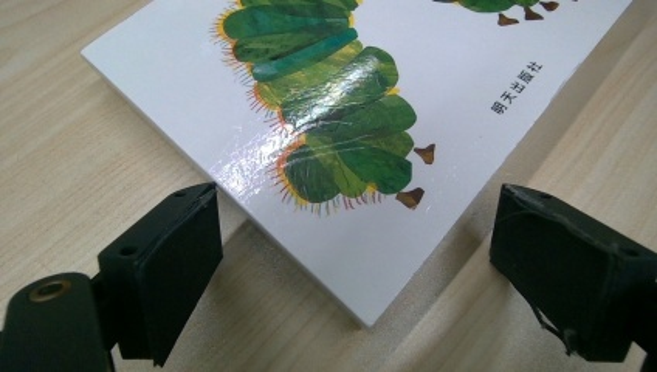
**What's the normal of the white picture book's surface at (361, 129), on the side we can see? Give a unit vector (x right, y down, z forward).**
x=-0.04, y=-0.36, z=-0.93

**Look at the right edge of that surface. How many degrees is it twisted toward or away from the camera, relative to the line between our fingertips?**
2 degrees toward

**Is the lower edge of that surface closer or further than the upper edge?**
closer

